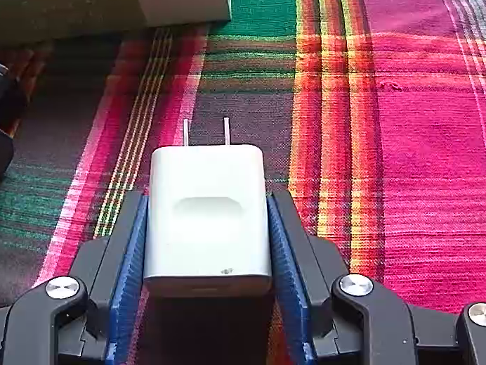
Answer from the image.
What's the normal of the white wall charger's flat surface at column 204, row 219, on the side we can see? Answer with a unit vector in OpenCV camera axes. x=0.04, y=-0.45, z=-0.89
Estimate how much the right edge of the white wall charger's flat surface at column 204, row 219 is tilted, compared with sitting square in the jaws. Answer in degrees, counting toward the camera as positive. 2
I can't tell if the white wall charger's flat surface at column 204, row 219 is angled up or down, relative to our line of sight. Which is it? Up
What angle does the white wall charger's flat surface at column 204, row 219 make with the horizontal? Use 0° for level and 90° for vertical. 8 degrees
